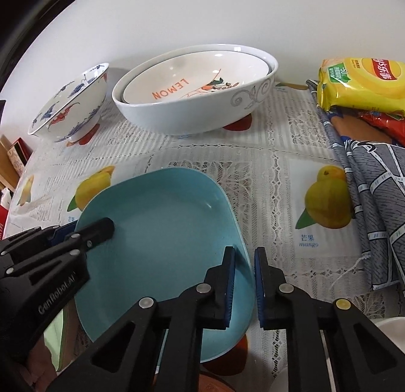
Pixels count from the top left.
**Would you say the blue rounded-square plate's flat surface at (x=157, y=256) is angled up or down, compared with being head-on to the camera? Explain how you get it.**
Normal (right, down, forward): (-0.12, -0.43, -0.89)
Result: up

